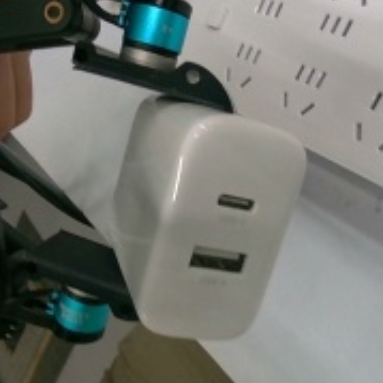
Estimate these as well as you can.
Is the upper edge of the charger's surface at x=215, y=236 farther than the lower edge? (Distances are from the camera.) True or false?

False

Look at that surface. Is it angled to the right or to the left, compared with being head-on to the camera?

Right

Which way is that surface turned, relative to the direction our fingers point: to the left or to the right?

Right

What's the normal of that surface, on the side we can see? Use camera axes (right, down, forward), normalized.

[0.21, 0.29, -0.93]

